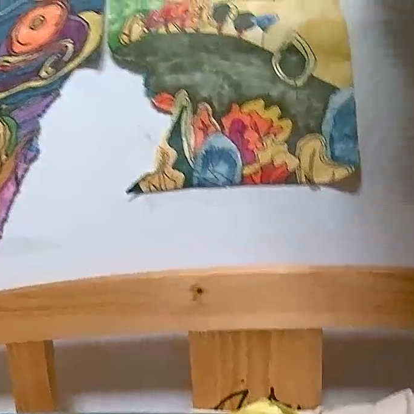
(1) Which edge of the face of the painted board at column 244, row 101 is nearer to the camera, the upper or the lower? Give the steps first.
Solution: Normal (right, down, forward): x=-0.13, y=-0.10, z=-0.99
Result: lower
